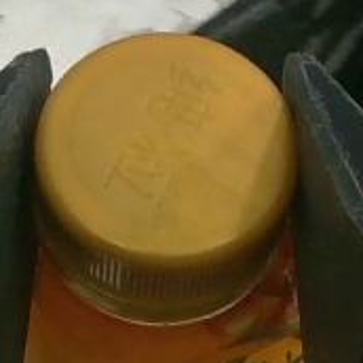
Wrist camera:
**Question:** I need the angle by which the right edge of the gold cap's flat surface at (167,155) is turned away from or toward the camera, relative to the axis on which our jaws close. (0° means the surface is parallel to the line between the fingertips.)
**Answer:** 7° away from the camera

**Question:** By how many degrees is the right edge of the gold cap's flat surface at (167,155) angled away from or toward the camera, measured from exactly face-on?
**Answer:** 5° away from the camera

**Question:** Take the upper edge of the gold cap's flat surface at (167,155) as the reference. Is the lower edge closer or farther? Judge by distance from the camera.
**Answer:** Closer

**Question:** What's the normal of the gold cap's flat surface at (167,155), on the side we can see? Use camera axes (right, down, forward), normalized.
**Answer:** x=0.09, y=-0.46, z=-0.88

